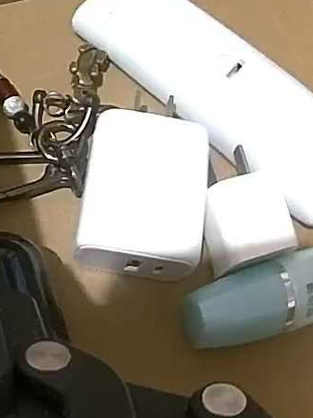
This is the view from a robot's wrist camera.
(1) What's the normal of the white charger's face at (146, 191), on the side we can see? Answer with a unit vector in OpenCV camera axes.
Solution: x=0.22, y=-0.31, z=-0.92
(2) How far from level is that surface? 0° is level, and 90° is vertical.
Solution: 0°
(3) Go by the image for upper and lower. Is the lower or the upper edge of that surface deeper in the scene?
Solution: the upper edge
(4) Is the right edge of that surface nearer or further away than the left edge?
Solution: further away
